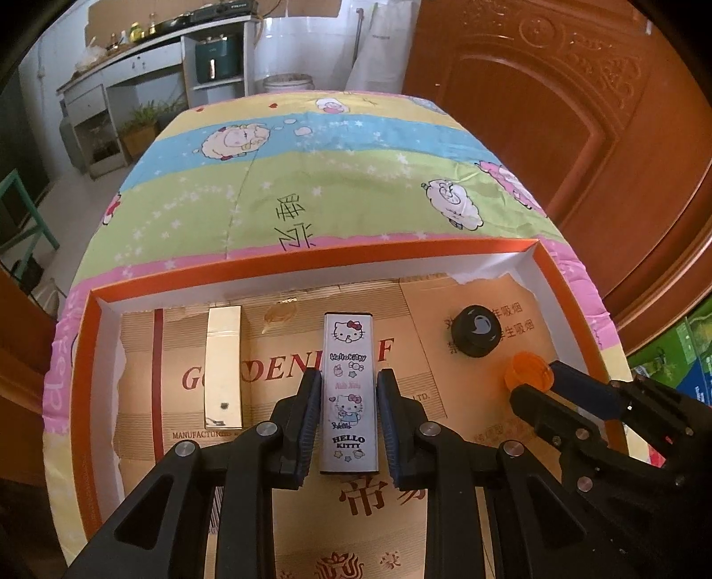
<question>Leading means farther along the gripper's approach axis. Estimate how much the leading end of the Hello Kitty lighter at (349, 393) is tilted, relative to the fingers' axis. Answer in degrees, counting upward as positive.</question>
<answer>41</answer>
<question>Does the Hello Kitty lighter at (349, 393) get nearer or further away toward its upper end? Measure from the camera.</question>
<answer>further away</answer>
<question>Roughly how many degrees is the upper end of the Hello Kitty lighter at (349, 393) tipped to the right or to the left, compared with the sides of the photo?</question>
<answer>0°</answer>
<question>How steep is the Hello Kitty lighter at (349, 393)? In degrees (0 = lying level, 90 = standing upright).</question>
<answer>2°</answer>
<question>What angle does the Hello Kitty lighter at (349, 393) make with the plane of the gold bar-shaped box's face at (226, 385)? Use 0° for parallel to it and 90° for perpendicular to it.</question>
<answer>3°</answer>
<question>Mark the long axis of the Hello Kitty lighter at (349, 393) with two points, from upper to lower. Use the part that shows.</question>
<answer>(348, 312) and (349, 473)</answer>
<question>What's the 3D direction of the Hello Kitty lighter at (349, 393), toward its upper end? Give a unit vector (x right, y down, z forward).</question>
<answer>(-0.02, -0.80, 0.60)</answer>
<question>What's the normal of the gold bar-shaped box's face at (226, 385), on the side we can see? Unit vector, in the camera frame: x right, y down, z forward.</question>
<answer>(0.15, -0.55, -0.82)</answer>
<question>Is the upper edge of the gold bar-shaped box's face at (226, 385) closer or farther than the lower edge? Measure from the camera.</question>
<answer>farther</answer>
